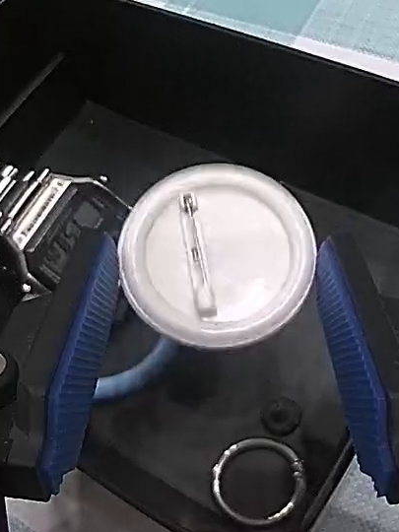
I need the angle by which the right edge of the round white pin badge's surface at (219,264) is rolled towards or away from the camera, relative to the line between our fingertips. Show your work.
Normal (right, down, forward): x=-0.02, y=-0.33, z=-0.94
Line between the fingertips: x=1.00, y=0.01, z=-0.03
Result: 0 deg
